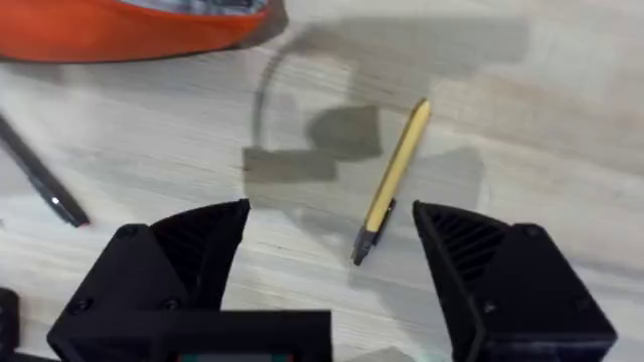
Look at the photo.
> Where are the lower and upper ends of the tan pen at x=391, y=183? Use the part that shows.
x=356, y=264 and x=426, y=99
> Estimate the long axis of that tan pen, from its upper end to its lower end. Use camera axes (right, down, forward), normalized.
[-0.32, 0.90, 0.30]
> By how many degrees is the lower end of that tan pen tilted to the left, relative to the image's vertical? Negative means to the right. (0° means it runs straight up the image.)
23
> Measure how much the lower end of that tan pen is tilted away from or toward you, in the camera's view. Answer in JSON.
{"direction": "away", "degrees": 14}
